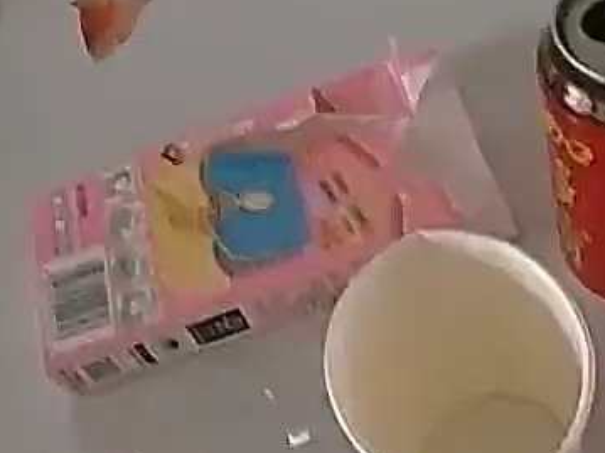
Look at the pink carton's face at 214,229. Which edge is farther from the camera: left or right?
the left edge
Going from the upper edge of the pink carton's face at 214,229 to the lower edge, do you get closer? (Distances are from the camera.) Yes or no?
yes
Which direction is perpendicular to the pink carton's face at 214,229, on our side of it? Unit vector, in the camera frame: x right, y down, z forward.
(-0.25, -0.60, -0.76)
